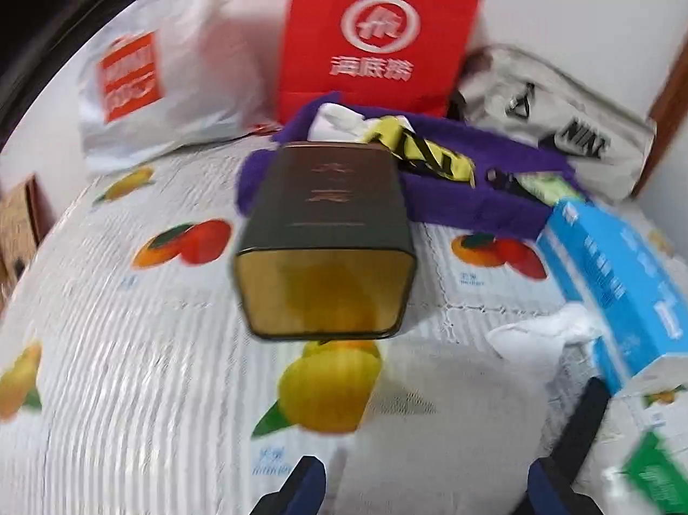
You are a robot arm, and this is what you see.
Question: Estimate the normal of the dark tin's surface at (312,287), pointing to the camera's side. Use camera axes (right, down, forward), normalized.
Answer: x=0.02, y=0.65, z=-0.76

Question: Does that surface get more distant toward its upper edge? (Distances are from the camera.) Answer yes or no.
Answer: No.

